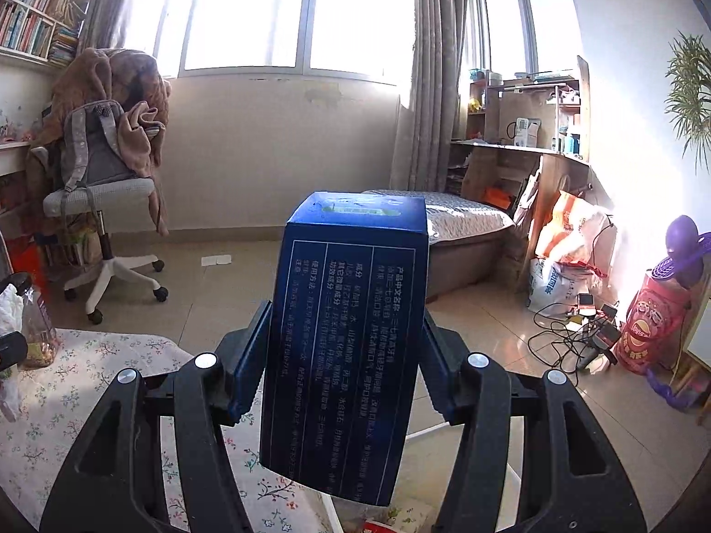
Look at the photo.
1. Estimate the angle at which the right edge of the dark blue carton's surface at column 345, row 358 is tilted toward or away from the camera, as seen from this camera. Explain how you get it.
Normal (right, down, forward): (-0.12, -0.15, -0.98)
Result: 9° toward.
